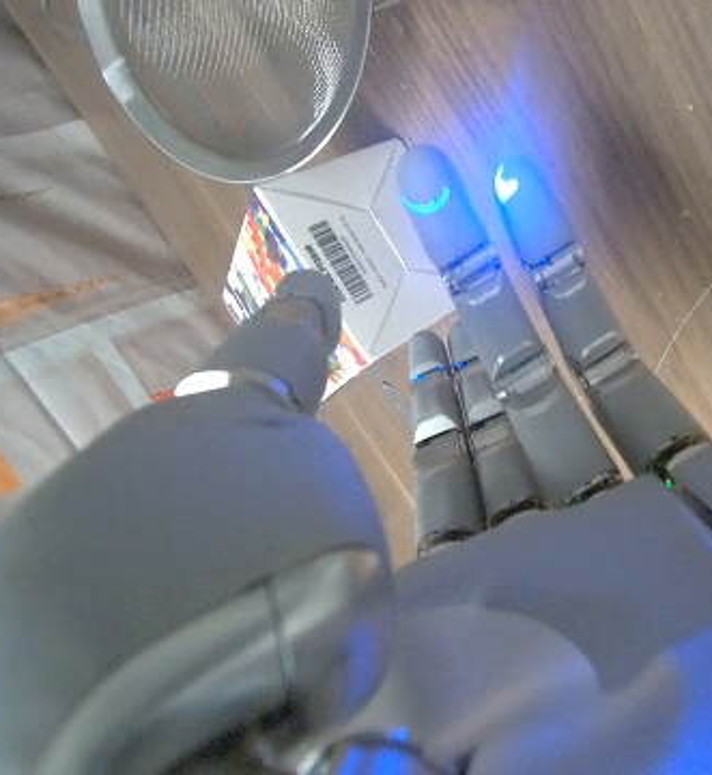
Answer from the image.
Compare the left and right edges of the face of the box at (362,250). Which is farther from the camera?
The right edge.
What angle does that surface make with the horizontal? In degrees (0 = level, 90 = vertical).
90 degrees.
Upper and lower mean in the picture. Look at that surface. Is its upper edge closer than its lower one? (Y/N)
N
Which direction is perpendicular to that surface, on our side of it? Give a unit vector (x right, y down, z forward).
[0.30, -0.26, -0.92]
